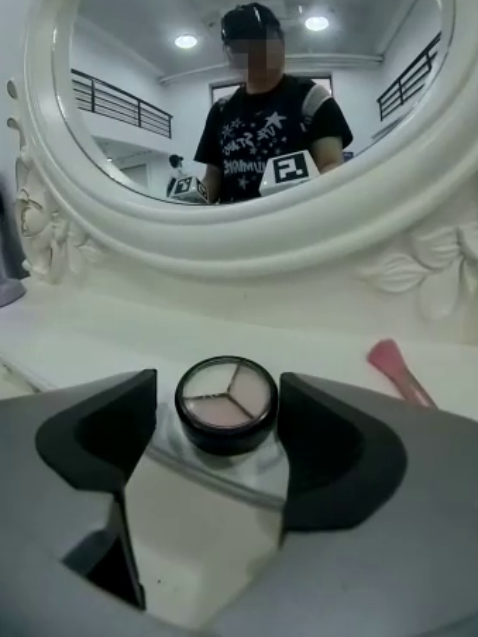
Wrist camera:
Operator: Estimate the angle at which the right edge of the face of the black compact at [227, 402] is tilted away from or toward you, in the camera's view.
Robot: Toward by 3°
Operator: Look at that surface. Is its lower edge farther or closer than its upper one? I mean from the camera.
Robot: Closer
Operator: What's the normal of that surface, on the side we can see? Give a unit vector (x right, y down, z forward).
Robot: (-0.02, -0.70, -0.71)
